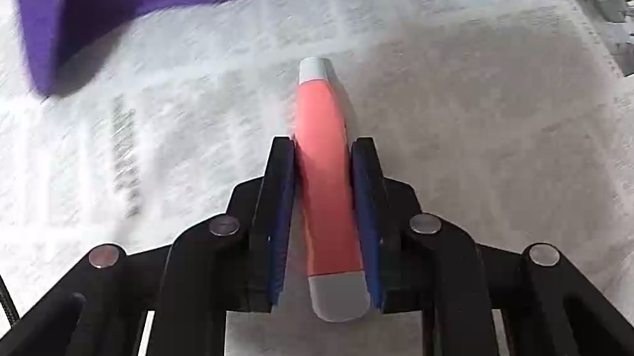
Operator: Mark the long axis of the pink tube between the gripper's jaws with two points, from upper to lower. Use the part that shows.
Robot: (313, 58) and (340, 321)
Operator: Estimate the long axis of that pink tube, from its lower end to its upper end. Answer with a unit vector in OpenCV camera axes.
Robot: (-0.08, -0.93, 0.35)
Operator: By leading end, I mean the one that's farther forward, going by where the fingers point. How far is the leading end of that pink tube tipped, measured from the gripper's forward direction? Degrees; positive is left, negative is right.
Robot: 6
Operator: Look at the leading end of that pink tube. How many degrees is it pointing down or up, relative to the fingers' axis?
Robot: up by 36°
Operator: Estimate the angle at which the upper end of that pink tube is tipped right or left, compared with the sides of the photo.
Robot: left by 6°
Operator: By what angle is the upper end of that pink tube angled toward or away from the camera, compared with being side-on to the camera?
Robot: away by 21°
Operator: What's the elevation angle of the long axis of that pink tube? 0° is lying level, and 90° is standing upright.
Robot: 5°
